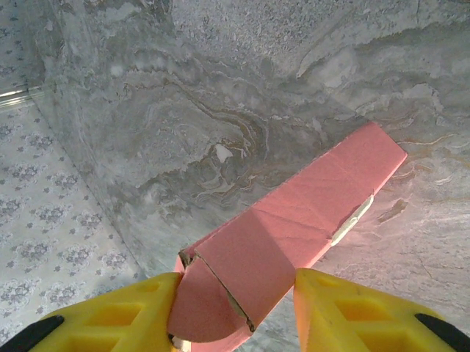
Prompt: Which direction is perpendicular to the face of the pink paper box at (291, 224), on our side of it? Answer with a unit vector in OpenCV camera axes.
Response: [0.27, -0.58, -0.77]

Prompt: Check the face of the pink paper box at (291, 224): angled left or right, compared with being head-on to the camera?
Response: right

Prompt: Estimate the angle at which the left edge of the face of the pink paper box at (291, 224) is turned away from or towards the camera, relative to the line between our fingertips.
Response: 17° towards

